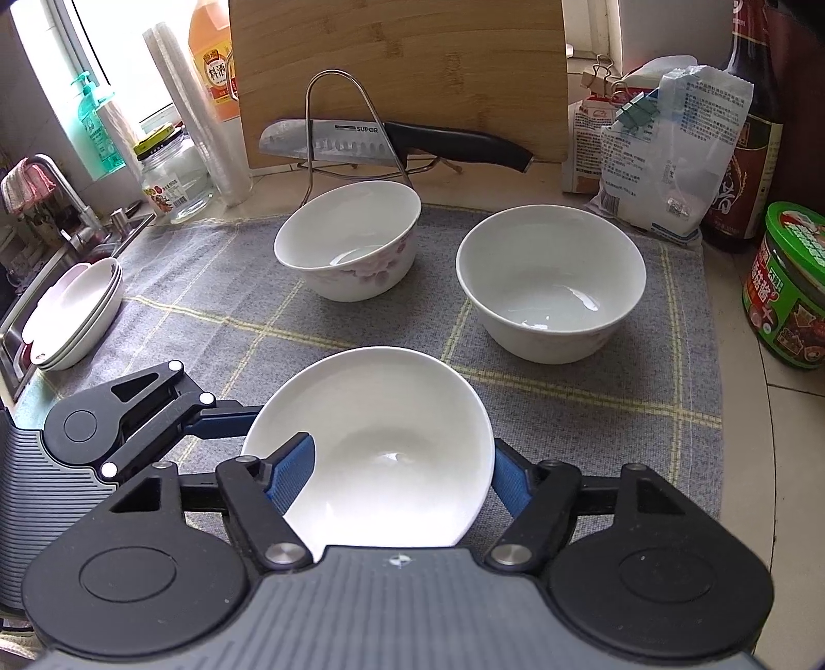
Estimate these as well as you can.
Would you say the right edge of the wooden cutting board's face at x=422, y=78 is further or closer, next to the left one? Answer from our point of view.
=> Closer.
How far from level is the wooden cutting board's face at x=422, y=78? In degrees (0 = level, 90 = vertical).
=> 71°.
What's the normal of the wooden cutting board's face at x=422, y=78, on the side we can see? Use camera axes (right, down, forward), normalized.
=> (-0.39, 0.51, -0.76)
